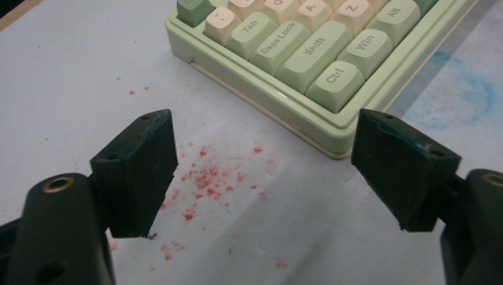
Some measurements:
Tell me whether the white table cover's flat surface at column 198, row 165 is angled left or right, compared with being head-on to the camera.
left
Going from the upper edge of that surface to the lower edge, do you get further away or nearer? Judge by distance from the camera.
nearer
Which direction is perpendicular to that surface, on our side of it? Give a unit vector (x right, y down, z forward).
[-0.23, -0.45, -0.86]
